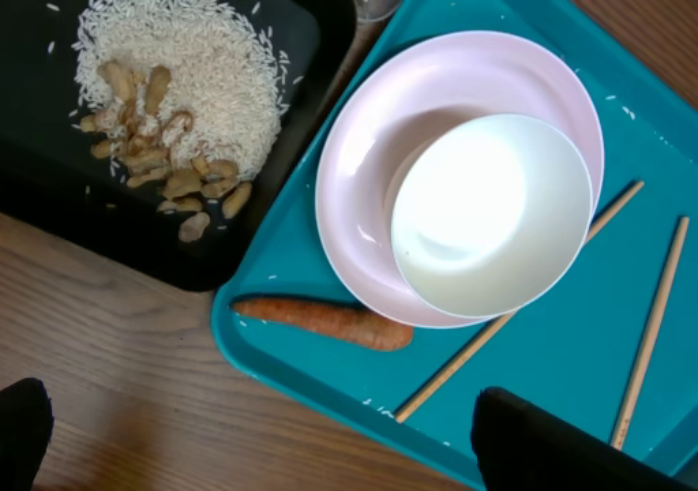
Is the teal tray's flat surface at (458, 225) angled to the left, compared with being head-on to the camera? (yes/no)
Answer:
no
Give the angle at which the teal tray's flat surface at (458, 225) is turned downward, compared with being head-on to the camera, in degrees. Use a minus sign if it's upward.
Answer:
19
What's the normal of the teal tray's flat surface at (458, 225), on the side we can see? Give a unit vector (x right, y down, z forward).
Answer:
x=0.26, y=0.33, z=-0.91
